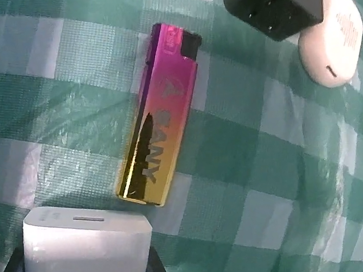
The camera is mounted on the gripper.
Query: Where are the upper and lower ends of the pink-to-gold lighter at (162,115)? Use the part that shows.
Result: (177,26) and (141,204)
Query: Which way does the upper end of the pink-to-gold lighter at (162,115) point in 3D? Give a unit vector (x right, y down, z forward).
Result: x=0.23, y=-0.97, z=0.04
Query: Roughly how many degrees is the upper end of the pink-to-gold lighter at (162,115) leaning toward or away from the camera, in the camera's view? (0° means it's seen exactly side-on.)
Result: 6 degrees away
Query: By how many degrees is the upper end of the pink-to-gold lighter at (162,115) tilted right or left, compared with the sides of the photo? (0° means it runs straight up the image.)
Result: 12 degrees right
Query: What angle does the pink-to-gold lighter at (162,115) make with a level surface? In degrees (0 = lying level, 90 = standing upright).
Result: 3 degrees
